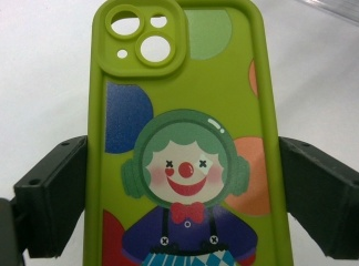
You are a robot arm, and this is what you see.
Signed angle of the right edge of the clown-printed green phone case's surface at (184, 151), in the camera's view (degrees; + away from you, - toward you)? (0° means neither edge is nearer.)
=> 6
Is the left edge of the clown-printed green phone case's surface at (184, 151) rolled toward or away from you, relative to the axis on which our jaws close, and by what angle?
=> 0°
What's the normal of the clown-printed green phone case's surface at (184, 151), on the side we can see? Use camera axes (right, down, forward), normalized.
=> x=0.08, y=-0.17, z=-0.98
